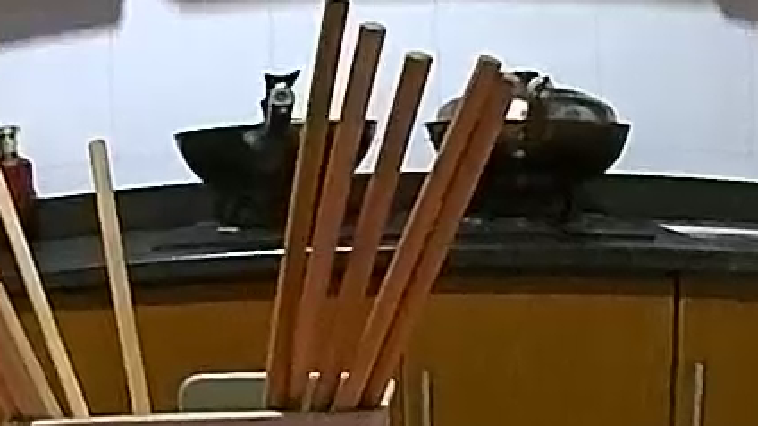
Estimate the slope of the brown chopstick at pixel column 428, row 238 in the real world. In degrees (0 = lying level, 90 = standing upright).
61 degrees.
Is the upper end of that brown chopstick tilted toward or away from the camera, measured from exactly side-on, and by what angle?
22 degrees toward.
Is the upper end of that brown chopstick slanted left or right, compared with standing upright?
Right.
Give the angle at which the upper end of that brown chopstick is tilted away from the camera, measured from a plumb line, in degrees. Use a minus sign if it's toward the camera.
-21
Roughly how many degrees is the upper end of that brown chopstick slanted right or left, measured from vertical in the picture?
23 degrees right.
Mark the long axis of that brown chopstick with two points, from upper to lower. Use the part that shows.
column 504, row 63 and column 354, row 416
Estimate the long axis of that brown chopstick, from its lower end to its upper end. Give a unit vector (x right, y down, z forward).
(0.33, -0.87, -0.36)
